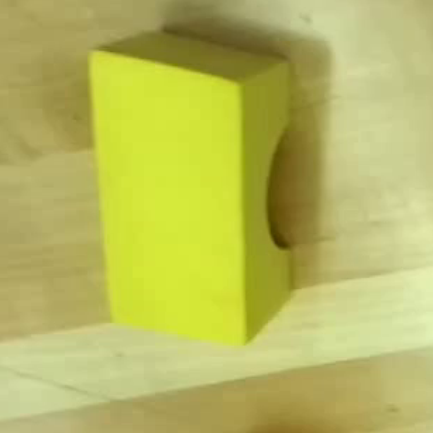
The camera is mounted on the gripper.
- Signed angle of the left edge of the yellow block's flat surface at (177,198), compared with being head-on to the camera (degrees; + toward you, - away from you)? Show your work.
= Normal (right, down, forward): x=-0.39, y=0.31, z=-0.86
Result: -26
